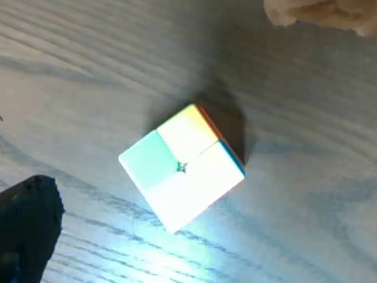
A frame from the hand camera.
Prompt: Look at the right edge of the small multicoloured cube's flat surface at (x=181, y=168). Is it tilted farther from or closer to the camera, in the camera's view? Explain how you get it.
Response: Normal (right, down, forward): (-0.13, 0.03, -0.99)
Result: Closer

